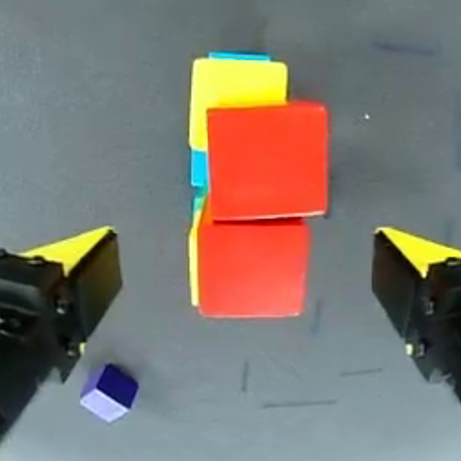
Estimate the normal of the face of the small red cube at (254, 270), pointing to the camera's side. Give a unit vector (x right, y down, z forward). (-0.02, 0.41, -0.91)
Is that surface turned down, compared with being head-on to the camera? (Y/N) Y
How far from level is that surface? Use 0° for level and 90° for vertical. 3°
